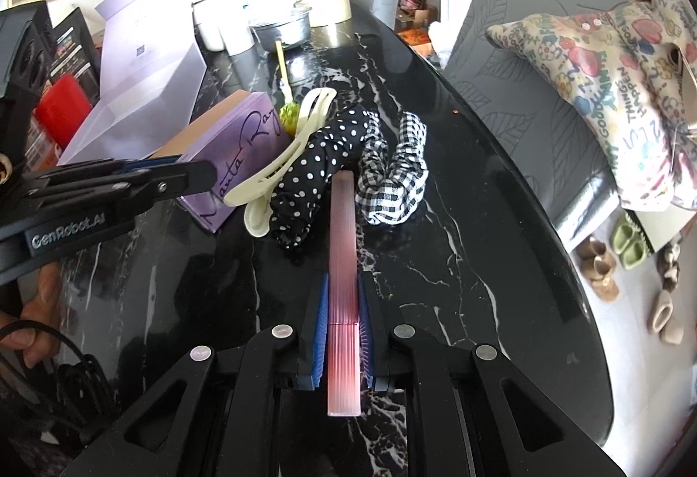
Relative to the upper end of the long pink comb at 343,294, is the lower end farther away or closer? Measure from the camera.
Closer.
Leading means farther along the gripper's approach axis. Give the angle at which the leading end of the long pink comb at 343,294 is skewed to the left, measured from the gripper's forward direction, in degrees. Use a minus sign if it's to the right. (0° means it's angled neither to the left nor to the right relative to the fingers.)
0
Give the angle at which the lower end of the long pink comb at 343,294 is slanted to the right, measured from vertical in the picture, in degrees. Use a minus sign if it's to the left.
0
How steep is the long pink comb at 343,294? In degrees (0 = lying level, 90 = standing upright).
5 degrees.
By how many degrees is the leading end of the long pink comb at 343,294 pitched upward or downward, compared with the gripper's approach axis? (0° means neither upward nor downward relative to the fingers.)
Up by 35 degrees.
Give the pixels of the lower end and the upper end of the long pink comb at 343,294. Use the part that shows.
344,416 and 342,171
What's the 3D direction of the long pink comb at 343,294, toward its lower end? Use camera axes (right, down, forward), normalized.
[0.02, 0.83, -0.56]
